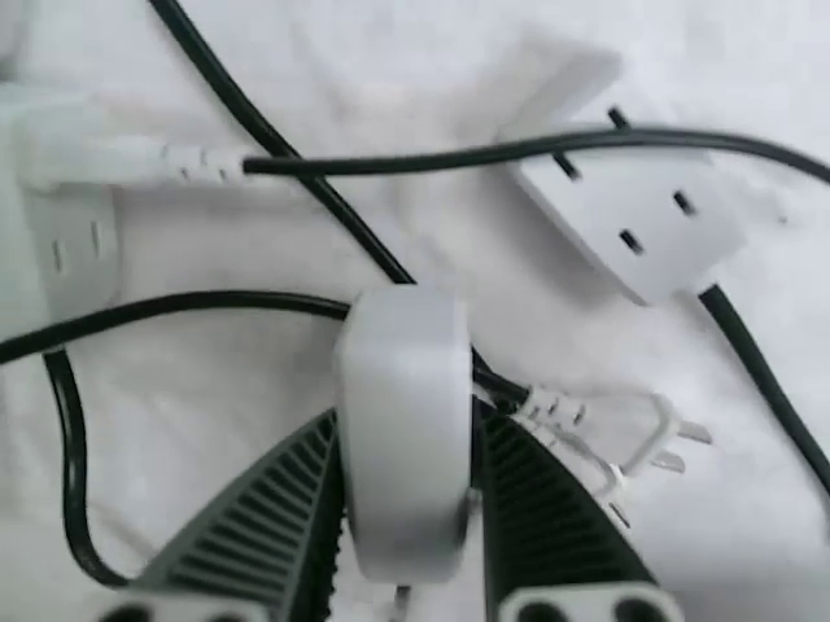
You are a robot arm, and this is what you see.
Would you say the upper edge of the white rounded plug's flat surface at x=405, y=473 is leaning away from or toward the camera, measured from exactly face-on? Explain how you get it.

Normal (right, down, forward): (-0.02, 0.43, -0.90)
Result: toward

